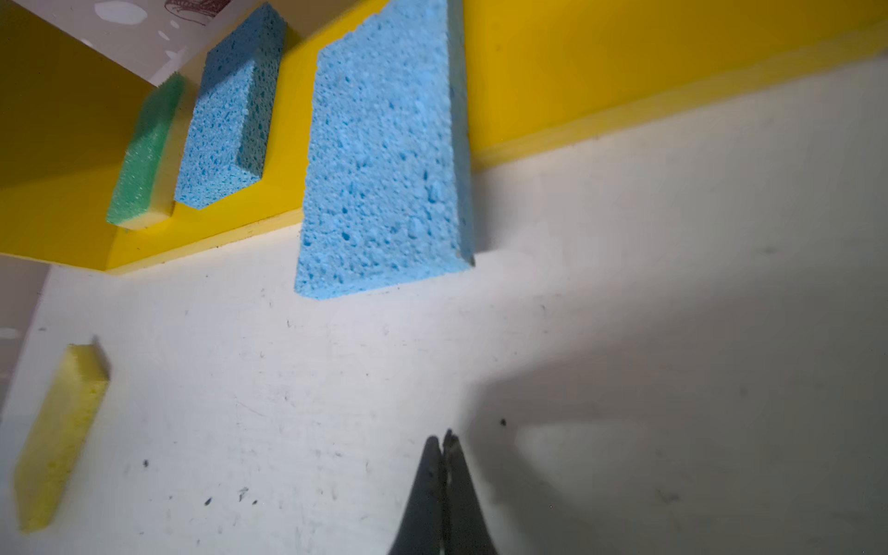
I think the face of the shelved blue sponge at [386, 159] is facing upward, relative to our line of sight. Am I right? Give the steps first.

Normal (right, down, forward): x=-0.48, y=-0.22, z=-0.85
Result: yep

